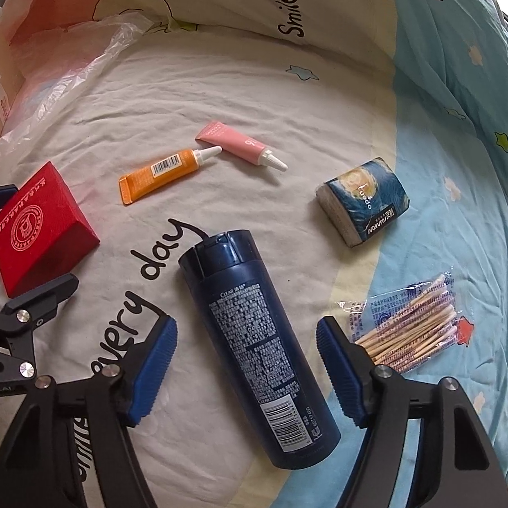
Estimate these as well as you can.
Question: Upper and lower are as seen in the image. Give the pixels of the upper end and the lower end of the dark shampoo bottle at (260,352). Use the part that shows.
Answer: (208,233) and (314,465)

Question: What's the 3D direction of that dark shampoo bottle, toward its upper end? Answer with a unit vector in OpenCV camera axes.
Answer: x=-0.41, y=-0.88, z=0.23

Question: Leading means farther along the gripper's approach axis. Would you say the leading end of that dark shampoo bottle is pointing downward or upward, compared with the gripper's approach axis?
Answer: Upward.

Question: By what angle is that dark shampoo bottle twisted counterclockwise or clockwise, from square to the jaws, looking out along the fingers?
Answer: 27 degrees counterclockwise.

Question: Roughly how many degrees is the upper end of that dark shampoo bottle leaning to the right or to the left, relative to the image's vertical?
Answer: 25 degrees to the left.

